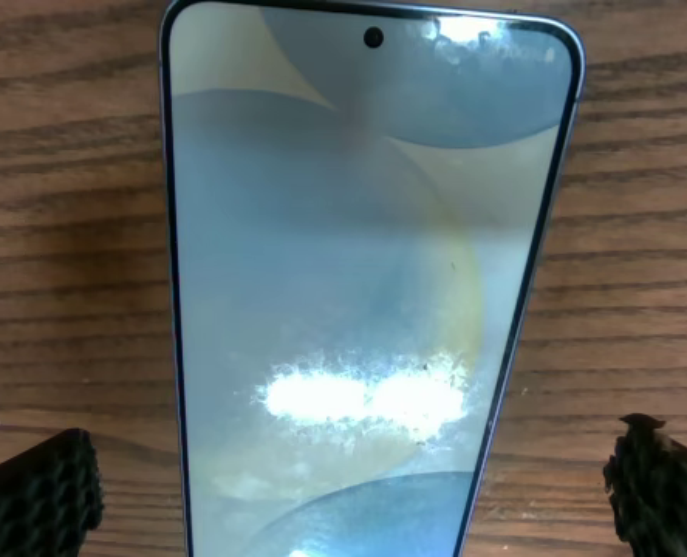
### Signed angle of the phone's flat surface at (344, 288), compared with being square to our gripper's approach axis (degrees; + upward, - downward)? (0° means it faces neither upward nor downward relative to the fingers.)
4

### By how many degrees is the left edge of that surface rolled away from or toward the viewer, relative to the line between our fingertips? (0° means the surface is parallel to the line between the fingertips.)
1 deg away

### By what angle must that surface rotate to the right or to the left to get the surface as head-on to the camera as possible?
turn it 1 deg right

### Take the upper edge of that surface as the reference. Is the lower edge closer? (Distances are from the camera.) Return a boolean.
false

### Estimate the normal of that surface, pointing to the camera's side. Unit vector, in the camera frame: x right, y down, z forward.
(-0.02, 0.38, -0.93)

